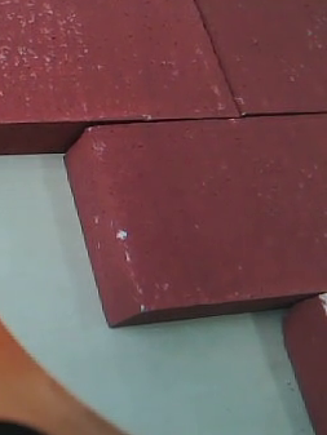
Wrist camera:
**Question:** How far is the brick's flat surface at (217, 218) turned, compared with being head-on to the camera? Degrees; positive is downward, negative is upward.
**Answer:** -25

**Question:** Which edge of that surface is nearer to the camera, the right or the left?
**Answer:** Left.

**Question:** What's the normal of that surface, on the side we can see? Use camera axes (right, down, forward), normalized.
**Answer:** x=0.45, y=-0.36, z=-0.82

